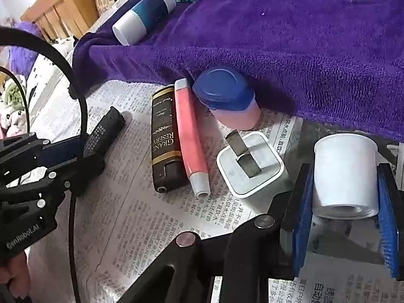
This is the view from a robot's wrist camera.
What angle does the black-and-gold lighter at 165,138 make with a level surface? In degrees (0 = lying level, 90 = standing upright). 3 deg.
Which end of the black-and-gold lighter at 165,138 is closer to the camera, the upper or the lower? The lower end.
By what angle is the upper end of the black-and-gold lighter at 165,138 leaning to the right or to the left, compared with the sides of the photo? To the left by 4 deg.
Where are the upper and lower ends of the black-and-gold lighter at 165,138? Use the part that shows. 164,84 and 171,192
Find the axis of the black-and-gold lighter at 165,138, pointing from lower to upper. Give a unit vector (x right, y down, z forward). x=-0.14, y=-0.81, z=0.56
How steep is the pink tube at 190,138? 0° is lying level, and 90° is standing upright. 3 deg.
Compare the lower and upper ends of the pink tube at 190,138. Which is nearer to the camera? The lower end.
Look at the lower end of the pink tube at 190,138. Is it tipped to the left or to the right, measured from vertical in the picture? To the right.
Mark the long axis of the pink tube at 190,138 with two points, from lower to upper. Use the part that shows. 203,197 and 181,78
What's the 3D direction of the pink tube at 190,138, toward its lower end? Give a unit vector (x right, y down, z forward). x=0.18, y=0.81, z=-0.56
